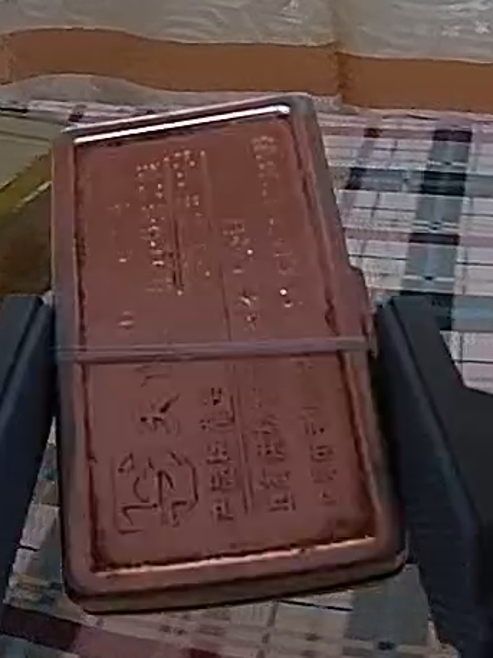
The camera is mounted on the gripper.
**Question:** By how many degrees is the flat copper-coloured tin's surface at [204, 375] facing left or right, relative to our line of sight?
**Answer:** 8 deg left.

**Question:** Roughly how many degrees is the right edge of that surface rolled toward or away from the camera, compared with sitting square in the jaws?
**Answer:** 7 deg toward.

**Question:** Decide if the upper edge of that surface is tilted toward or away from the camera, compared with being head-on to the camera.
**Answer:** Away.

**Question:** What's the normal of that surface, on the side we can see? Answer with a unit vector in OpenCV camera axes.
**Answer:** [-0.09, -0.45, -0.89]

